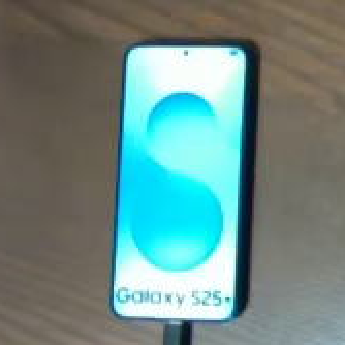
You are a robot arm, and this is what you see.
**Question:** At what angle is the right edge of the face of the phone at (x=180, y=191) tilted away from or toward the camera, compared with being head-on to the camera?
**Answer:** toward by 33°

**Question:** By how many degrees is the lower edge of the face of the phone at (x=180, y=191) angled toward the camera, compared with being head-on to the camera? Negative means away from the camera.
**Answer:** 5

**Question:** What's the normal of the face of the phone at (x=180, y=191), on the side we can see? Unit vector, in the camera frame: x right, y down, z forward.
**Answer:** (-0.55, -0.10, -0.83)

